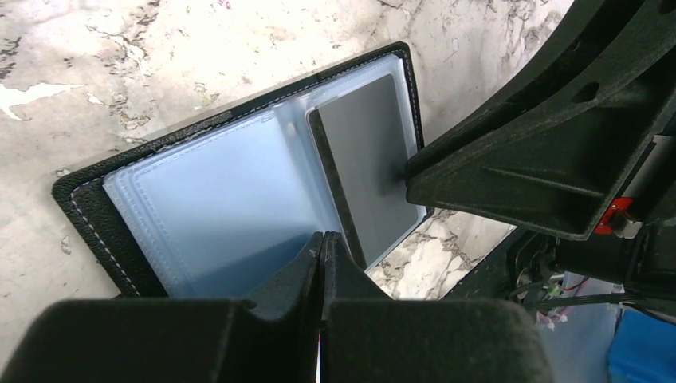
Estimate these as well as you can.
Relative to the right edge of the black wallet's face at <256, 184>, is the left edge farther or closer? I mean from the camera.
closer
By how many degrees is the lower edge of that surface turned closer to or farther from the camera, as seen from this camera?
farther by 5°
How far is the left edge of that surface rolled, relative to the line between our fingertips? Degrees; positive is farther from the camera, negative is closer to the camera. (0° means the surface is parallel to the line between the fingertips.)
-39
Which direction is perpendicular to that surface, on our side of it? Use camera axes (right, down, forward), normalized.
(0.63, 0.10, -0.77)
